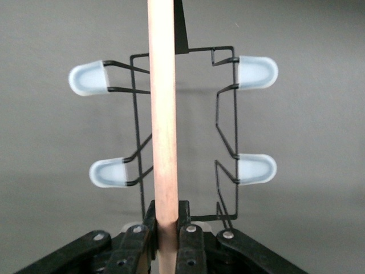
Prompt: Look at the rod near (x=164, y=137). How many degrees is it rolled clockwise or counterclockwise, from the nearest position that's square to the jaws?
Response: 0°

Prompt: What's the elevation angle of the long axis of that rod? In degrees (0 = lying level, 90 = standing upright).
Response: 7°

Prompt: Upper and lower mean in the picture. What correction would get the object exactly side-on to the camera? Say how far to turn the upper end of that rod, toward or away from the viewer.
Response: Turn it 14° away from the viewer

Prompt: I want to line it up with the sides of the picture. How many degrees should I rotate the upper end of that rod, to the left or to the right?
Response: Turn it 2° right

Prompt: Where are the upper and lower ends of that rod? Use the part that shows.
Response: (x=159, y=0) and (x=169, y=273)

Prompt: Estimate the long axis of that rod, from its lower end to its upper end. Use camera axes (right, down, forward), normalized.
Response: [-0.02, -0.98, -0.17]

